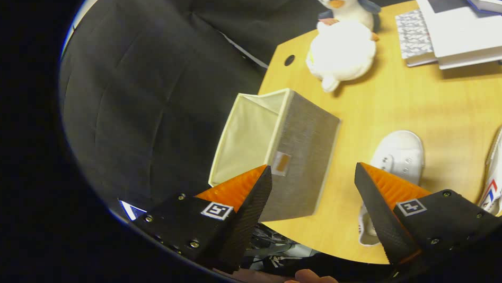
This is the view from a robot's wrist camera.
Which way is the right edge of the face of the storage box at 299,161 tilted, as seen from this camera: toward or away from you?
away
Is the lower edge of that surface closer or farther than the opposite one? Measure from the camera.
farther
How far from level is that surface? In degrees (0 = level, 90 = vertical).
86 degrees
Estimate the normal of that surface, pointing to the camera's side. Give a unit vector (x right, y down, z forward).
x=0.54, y=0.19, z=-0.82
